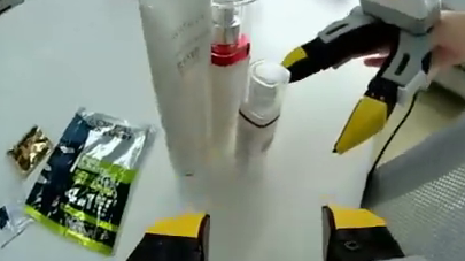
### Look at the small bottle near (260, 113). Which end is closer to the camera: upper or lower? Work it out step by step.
Ends: upper (274, 62); lower (245, 165)
Axis, lower to upper (right, down, forward): x=0.15, y=-0.74, z=-0.66
Result: Upper

